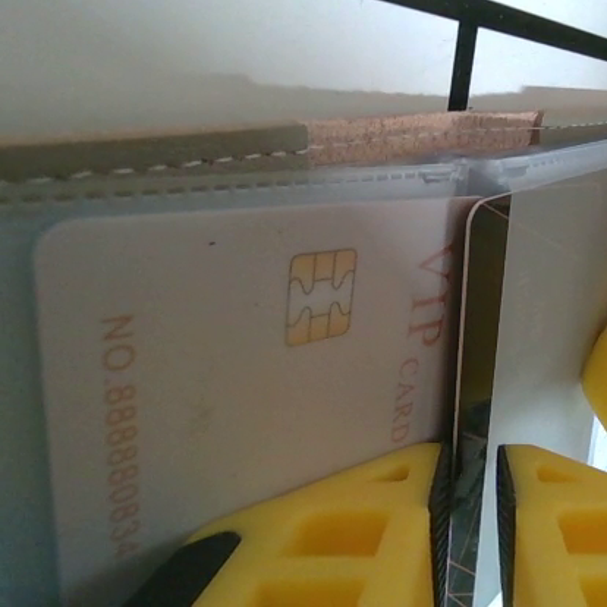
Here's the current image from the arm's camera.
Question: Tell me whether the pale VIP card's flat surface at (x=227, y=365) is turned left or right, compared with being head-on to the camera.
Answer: right

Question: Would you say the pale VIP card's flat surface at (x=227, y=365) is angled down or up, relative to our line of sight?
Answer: down

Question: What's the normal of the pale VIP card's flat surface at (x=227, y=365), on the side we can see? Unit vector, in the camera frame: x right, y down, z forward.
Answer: x=0.51, y=0.32, z=-0.80

